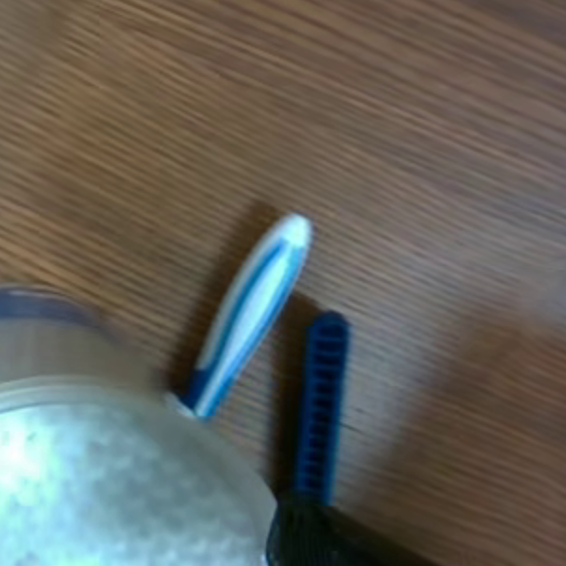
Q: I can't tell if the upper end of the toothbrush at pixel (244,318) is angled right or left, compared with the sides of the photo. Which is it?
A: Right
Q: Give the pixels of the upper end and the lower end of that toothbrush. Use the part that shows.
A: (300,217) and (190,414)
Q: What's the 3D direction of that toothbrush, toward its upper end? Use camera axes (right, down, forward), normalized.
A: (0.45, -0.89, -0.02)
